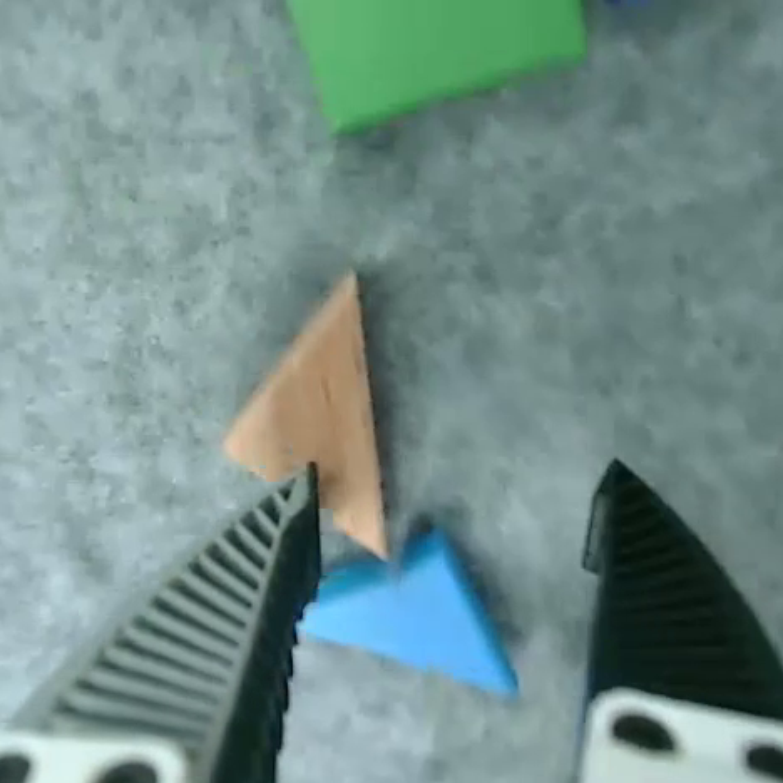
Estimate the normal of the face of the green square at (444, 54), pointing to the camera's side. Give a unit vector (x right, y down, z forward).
[0.09, 0.49, -0.87]
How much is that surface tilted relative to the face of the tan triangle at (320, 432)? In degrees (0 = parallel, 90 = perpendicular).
6 deg
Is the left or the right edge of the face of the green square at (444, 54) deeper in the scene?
The right edge
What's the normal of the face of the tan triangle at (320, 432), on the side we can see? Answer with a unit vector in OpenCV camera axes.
[0.00, 0.46, -0.89]
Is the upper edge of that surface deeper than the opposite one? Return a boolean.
False
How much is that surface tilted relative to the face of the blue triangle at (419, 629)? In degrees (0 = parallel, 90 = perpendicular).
2 deg
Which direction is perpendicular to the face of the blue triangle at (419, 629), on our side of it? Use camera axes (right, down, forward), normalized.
[0.00, 0.43, -0.90]
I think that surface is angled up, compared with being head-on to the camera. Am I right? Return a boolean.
False
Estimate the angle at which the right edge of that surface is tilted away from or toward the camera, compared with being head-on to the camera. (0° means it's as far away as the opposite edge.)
Away from the camera by 3 deg
